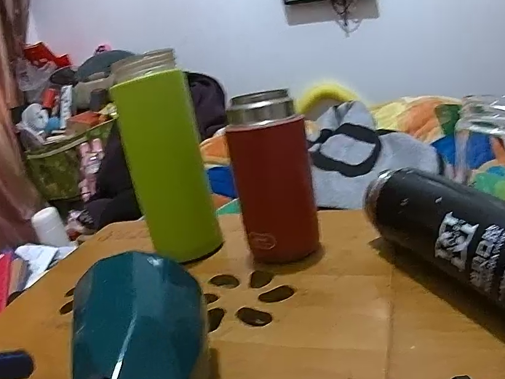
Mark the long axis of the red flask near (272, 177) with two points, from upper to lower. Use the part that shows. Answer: (255, 93) and (289, 261)
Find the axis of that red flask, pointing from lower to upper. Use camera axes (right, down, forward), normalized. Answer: x=-0.21, y=-0.95, z=-0.25
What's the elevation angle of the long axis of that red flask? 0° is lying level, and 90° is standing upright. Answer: 86 degrees.
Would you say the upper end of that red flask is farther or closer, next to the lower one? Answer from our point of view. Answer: Closer.
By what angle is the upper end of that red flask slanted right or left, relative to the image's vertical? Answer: 11 degrees left.
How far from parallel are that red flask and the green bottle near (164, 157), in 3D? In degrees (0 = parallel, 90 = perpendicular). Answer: 3 degrees.
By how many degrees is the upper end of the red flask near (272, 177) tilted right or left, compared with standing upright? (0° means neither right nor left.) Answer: 2 degrees left.
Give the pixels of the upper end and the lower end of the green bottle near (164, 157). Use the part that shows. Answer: (142, 54) and (190, 261)
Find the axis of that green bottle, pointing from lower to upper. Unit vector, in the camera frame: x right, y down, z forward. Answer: x=-0.17, y=-0.95, z=-0.28
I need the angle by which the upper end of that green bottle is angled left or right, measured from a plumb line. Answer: 1 degree right.
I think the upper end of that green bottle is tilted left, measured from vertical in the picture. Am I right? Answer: Yes.
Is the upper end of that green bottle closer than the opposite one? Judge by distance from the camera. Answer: Yes.
